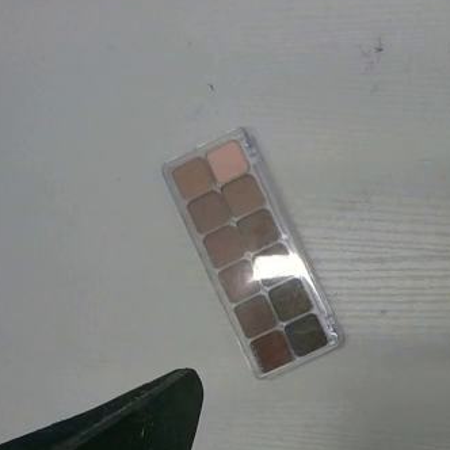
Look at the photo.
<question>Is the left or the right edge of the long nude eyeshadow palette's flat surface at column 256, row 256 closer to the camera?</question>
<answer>the right edge</answer>
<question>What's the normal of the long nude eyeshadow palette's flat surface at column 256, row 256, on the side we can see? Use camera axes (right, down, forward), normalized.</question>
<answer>x=-0.33, y=-0.17, z=-0.93</answer>
